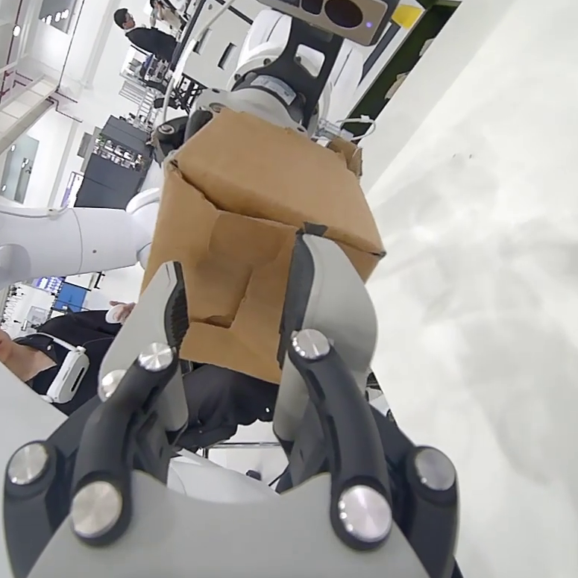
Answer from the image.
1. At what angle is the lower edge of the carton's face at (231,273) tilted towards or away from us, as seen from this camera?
Away by 30°
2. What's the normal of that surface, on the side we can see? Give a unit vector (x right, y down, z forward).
[0.05, 0.54, -0.84]
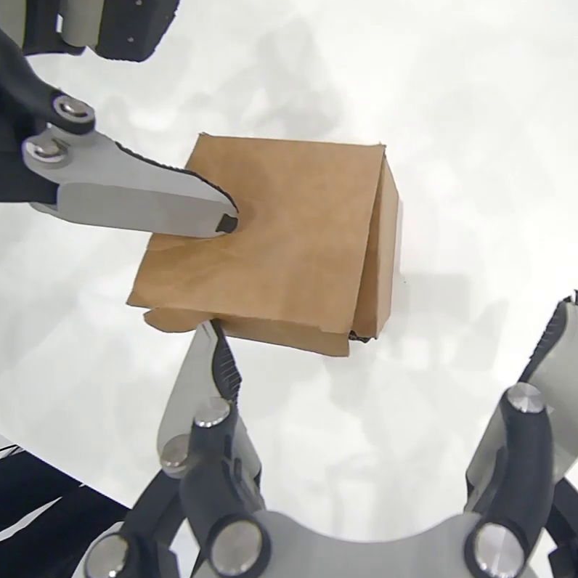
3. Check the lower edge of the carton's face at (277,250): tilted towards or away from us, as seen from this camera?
Towards
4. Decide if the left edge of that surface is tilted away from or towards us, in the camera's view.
Away
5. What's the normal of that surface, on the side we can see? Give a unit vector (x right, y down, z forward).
[-0.28, -0.38, -0.88]
